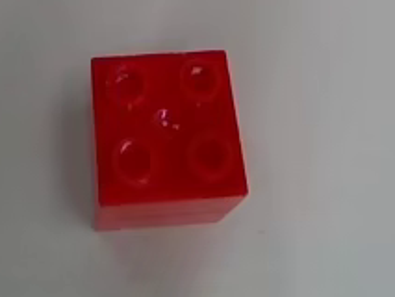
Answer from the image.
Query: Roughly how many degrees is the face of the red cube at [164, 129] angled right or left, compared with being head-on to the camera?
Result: Right by 5 deg.
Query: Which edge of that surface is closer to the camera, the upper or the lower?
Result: The lower edge.
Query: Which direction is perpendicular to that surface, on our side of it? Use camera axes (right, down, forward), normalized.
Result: (0.13, -0.14, -0.98)
